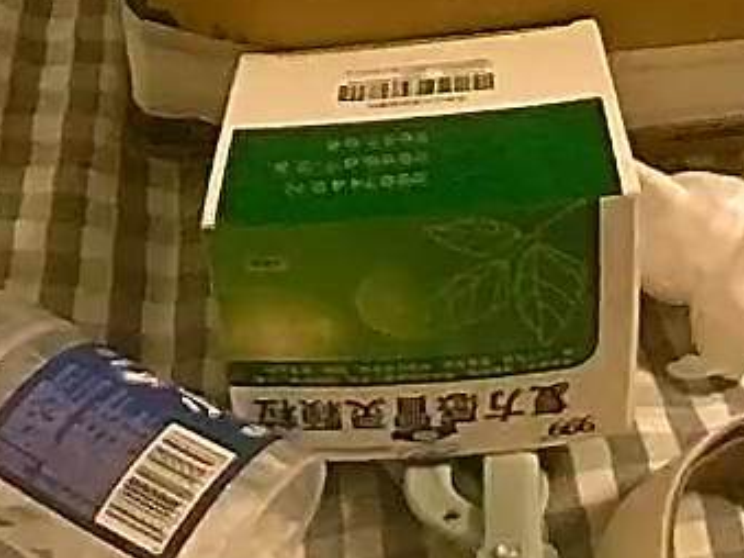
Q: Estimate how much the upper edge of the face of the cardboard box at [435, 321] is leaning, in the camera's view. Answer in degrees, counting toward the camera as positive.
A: 39
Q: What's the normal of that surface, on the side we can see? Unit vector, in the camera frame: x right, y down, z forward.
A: [-0.02, 0.61, -0.79]
